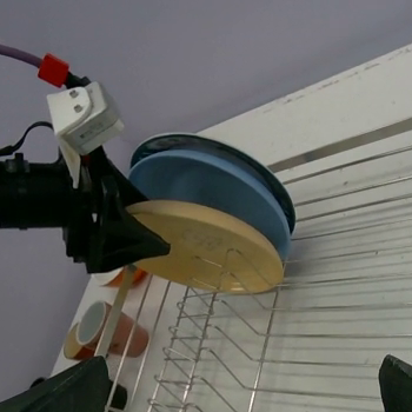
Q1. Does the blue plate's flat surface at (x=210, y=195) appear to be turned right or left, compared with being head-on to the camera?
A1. left

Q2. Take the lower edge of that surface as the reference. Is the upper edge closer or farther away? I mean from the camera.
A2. closer

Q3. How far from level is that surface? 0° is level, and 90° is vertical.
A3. 71°

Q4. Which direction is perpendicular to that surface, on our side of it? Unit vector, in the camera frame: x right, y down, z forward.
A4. [-0.43, 0.60, -0.68]

